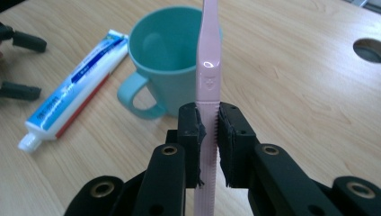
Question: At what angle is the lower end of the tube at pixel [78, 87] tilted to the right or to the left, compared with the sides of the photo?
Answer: 40° to the left

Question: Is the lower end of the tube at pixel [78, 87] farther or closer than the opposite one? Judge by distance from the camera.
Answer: closer

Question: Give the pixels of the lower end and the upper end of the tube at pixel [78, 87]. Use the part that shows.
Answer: [25, 151] and [124, 32]

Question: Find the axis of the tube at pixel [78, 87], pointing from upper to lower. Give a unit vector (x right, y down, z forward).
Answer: x=-0.35, y=0.80, z=-0.48

